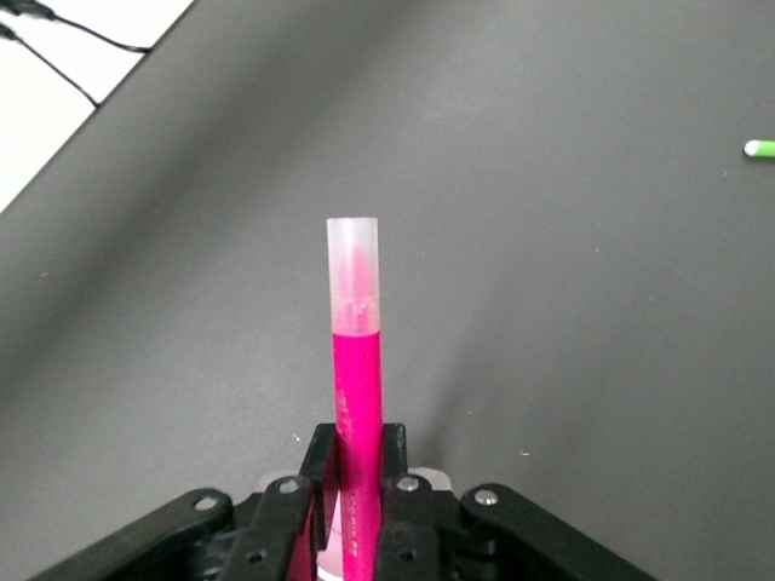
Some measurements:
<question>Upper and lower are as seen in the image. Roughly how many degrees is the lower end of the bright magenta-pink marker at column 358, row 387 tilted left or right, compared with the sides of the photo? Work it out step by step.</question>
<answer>Ends: lower column 364, row 580; upper column 352, row 218
Result: 2° right</answer>
